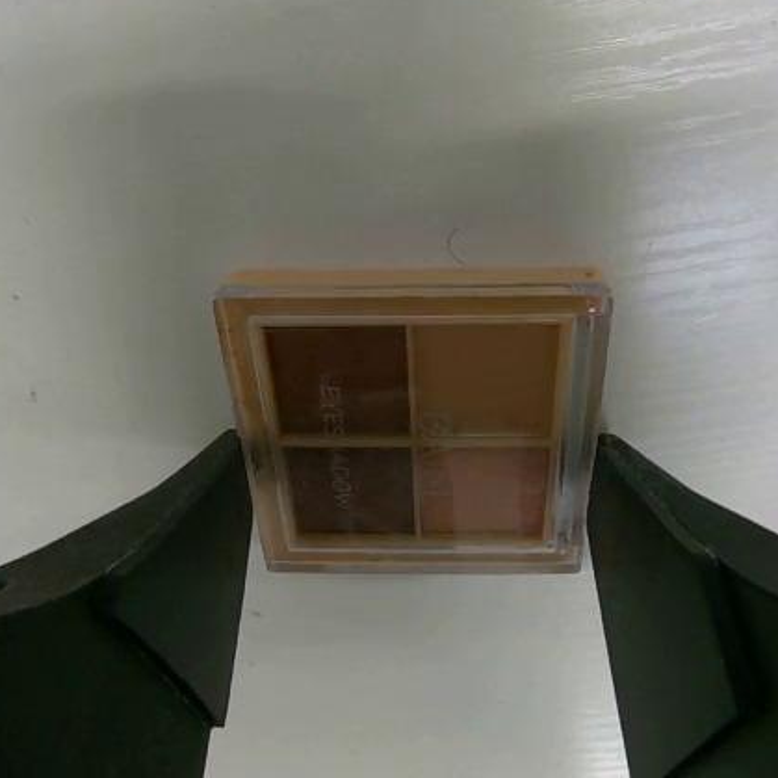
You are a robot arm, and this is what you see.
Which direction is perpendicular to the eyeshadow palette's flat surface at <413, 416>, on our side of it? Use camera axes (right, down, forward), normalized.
[-0.07, 0.57, -0.82]

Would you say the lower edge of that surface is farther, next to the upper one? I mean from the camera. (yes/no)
Yes

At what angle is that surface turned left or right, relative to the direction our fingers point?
Left by 2°

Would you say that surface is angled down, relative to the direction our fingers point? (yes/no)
No

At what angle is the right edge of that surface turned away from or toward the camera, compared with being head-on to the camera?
Toward by 3°

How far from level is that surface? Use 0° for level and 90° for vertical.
1°

